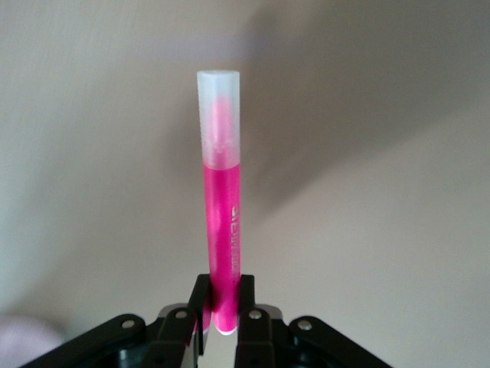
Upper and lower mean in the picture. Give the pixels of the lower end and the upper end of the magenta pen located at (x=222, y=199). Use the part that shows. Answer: (x=225, y=334) and (x=220, y=70)
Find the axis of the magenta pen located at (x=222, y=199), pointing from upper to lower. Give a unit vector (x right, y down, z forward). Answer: x=-0.01, y=0.92, z=0.39
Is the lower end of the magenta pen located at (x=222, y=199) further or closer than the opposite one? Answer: further
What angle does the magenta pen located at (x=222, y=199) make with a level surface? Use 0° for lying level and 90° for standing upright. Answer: 16°
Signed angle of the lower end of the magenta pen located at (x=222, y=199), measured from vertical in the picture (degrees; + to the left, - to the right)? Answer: -1
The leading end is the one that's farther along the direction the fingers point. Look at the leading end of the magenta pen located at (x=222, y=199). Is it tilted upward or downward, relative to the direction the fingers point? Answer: downward
